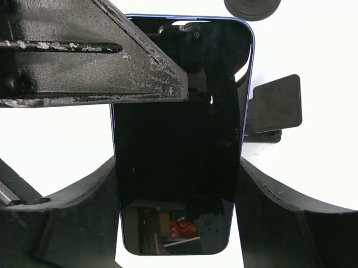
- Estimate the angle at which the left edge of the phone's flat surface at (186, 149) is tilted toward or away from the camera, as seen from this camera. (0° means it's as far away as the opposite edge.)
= 4° toward.
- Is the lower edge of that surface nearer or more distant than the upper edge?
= More distant.
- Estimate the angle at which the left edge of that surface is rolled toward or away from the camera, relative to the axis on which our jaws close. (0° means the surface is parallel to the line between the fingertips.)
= 3° toward.
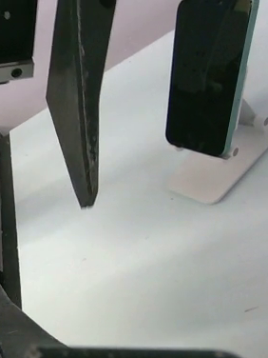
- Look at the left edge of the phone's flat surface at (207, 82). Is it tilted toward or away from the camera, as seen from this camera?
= Away.
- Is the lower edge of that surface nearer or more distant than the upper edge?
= More distant.
